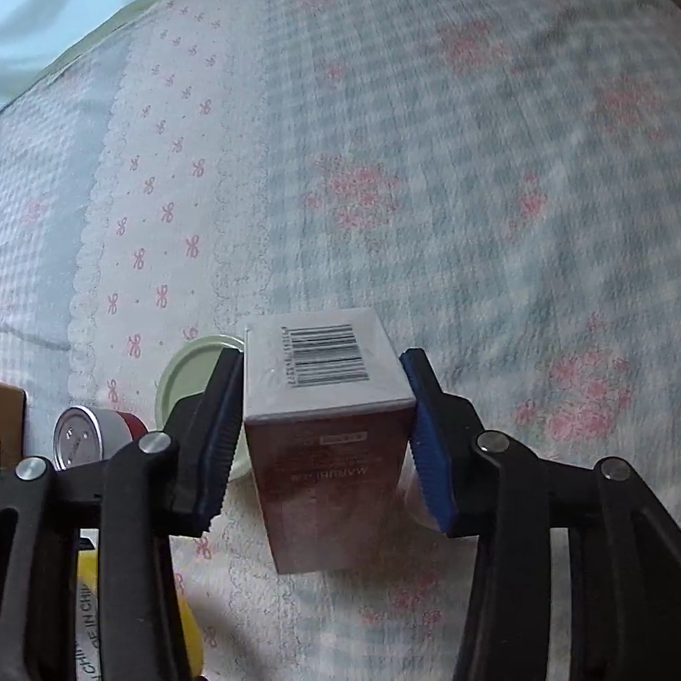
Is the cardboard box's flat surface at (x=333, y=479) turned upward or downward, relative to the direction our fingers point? downward
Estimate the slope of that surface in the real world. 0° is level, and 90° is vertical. 55 degrees
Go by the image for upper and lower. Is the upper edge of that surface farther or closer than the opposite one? closer
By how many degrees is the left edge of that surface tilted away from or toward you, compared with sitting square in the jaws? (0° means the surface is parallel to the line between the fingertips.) toward me by 6 degrees
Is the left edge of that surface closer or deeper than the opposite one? closer
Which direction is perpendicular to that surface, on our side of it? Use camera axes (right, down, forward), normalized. [0.16, 0.59, -0.79]
